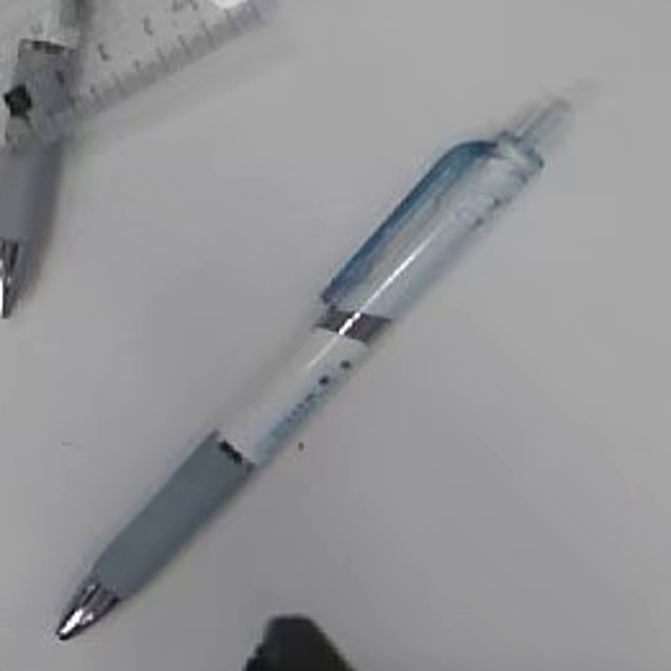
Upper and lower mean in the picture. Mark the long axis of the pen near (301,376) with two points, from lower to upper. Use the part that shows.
(64,640) and (555,94)
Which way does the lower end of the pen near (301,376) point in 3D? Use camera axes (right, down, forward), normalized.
x=-0.66, y=0.75, z=-0.02
